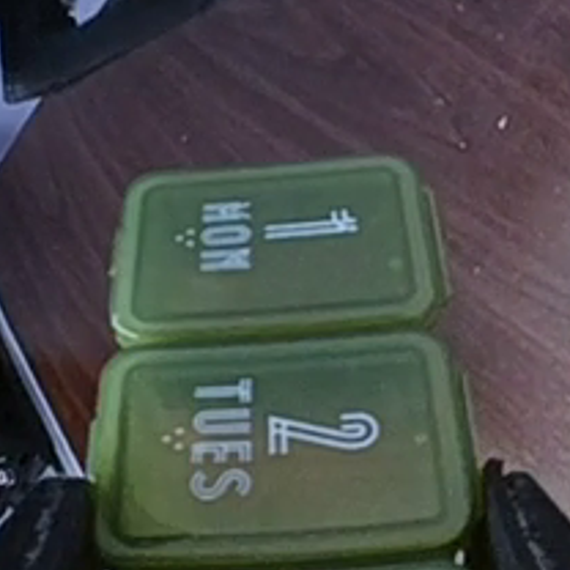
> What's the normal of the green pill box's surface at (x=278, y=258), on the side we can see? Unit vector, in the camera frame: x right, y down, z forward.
x=-0.10, y=-0.62, z=-0.78
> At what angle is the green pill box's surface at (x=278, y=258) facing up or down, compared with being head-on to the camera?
40° up
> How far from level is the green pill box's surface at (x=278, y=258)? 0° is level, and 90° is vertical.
38°
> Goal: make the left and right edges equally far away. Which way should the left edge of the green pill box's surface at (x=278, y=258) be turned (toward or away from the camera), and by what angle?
Turn it 8° toward the camera
